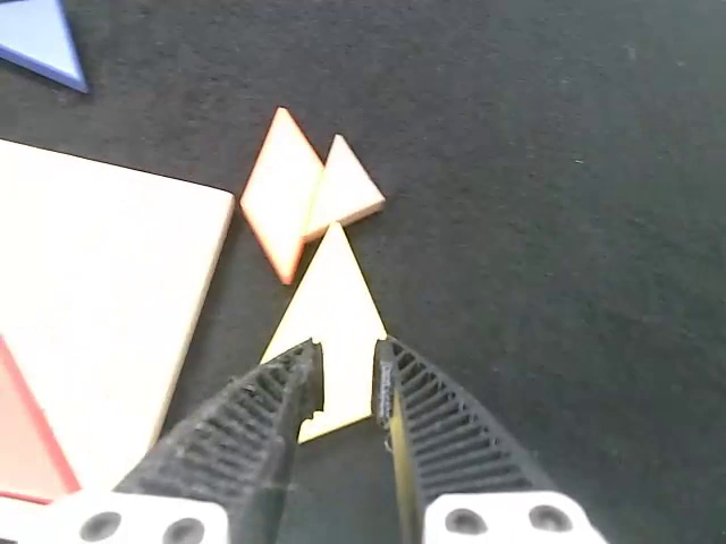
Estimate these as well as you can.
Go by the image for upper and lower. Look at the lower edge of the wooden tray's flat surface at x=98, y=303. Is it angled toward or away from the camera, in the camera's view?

toward

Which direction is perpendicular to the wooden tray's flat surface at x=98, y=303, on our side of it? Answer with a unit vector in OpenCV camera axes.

(0.08, -0.33, -0.94)

